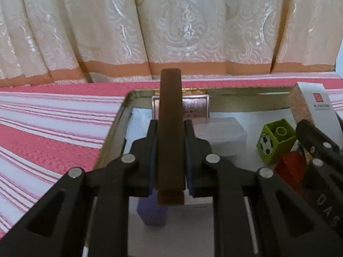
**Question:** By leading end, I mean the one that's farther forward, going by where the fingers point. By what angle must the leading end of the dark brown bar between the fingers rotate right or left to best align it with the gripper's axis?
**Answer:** turn it 1 degree left

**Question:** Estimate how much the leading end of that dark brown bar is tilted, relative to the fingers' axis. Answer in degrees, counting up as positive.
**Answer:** 31

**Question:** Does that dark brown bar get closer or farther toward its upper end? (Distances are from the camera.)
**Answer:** farther

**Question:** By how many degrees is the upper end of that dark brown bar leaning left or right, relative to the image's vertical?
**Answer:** 0 degrees

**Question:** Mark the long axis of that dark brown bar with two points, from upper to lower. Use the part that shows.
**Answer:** <171, 69> and <170, 205>

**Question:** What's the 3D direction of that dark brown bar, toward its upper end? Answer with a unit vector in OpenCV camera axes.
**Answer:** [0.00, -0.88, 0.48]

